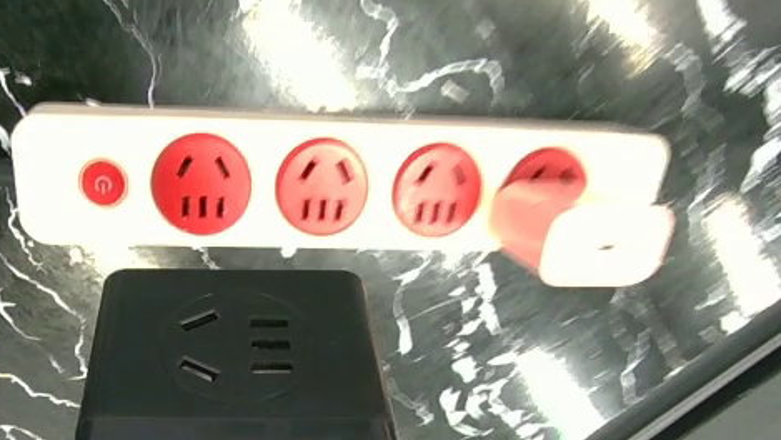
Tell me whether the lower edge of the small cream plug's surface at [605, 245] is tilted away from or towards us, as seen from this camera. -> away
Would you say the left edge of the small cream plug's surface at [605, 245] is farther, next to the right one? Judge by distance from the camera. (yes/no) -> no
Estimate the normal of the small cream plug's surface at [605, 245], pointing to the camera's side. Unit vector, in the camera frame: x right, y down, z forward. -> (0.31, 0.27, -0.91)
